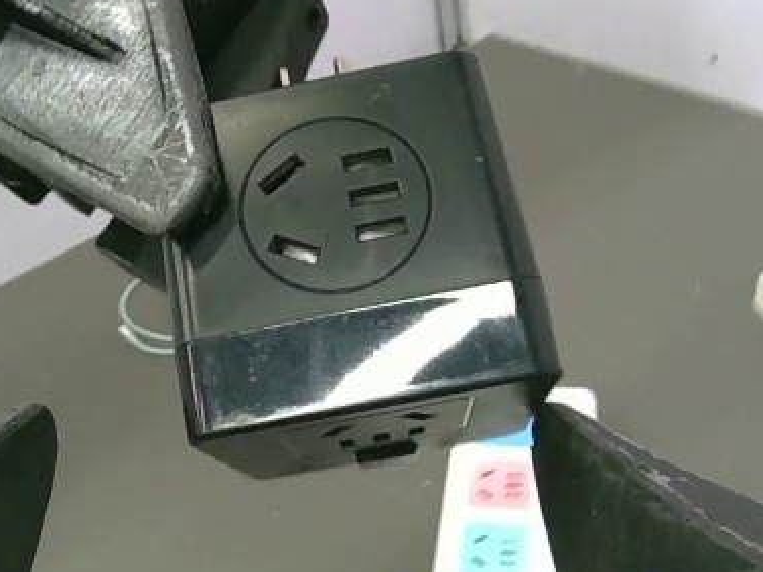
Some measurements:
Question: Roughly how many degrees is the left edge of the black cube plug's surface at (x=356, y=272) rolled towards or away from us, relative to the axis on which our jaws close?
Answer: away by 8°

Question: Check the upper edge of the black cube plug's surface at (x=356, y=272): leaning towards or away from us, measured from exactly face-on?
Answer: away

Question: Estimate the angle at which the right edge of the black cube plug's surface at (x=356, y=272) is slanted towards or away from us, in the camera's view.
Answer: towards by 5°

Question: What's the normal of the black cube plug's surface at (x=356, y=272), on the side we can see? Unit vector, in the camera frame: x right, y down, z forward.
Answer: (-0.05, -0.30, -0.95)

